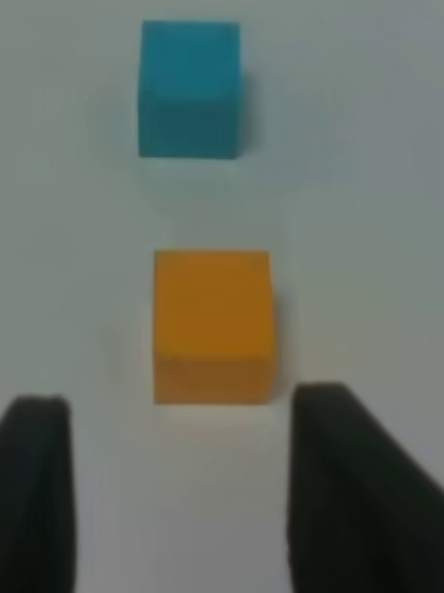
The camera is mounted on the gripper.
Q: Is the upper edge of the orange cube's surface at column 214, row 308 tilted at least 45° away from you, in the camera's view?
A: nope
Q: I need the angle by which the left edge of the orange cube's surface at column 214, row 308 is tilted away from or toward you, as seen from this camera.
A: toward by 4°
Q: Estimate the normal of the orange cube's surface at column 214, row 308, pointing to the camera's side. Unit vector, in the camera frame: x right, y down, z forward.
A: x=0.07, y=-0.49, z=-0.87
